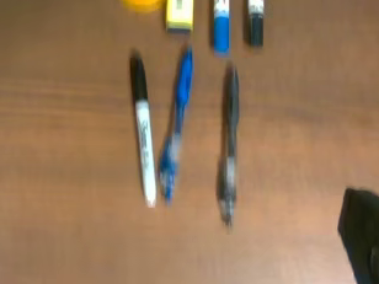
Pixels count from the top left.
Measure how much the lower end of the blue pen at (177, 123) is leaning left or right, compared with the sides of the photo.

10° left

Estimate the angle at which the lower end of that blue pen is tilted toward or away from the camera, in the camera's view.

7° toward

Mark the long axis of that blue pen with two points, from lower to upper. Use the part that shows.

(163, 202) and (190, 47)

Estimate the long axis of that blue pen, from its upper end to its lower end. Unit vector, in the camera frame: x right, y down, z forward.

x=-0.18, y=0.98, z=-0.07

